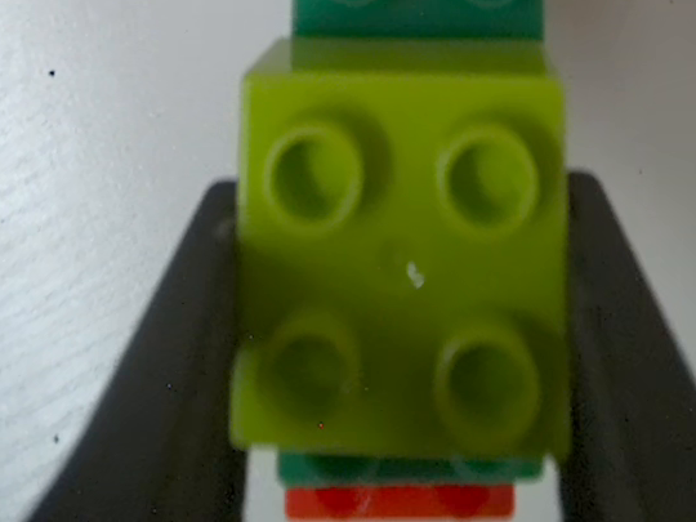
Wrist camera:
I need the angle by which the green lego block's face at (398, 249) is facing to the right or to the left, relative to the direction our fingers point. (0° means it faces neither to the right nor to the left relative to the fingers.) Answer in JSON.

{"direction": "left", "degrees": 2}

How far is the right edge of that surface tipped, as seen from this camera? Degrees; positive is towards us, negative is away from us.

0

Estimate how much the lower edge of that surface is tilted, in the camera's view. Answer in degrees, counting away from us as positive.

20

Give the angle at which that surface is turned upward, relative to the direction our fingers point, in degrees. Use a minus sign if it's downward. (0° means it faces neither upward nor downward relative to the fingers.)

34

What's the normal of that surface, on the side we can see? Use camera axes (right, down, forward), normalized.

(-0.06, 0.36, -0.93)

